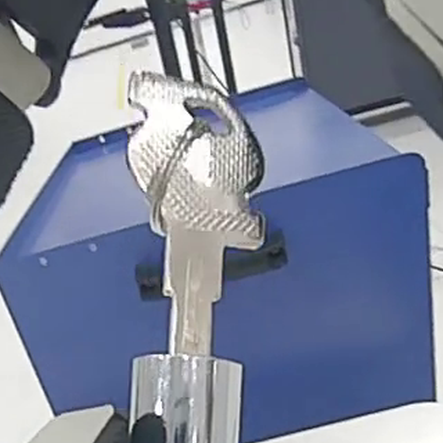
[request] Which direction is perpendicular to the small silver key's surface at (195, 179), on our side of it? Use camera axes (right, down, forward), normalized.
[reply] [0.05, -0.33, -0.94]
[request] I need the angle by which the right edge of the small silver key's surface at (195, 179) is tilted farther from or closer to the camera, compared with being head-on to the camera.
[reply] 1 deg farther
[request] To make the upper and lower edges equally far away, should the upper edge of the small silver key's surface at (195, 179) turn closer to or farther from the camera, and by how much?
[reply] turn it 22 deg closer to the camera
